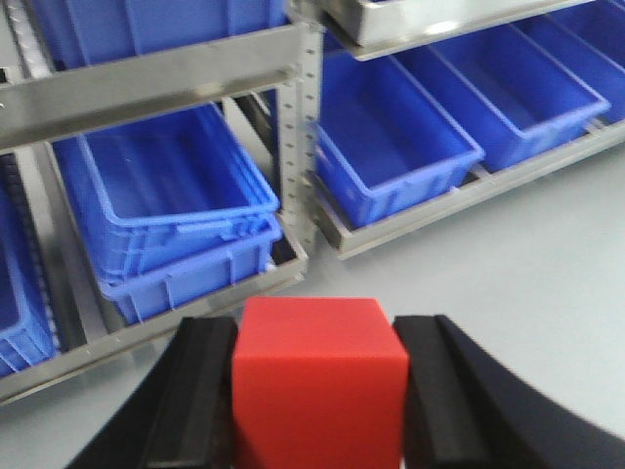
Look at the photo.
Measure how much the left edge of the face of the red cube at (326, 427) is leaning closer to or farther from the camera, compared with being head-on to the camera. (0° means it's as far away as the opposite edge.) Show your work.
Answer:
Normal (right, down, forward): x=0.12, y=0.27, z=-0.95
Result: 10 degrees closer
